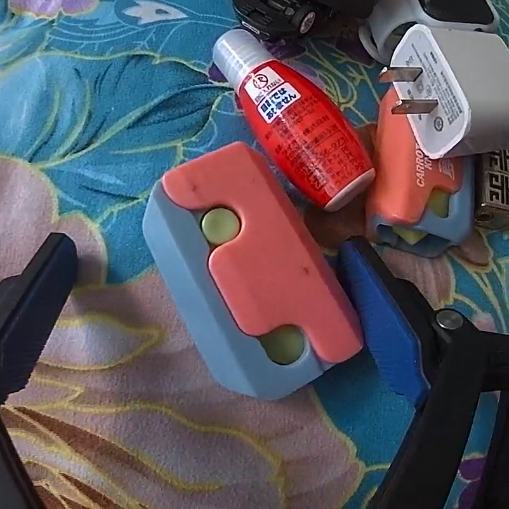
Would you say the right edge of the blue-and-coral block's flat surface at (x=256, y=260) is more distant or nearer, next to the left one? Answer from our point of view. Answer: more distant
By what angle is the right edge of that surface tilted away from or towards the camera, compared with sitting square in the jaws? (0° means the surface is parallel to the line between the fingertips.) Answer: away by 1°
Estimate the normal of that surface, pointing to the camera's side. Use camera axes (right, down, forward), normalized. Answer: [0.15, -0.19, -0.97]
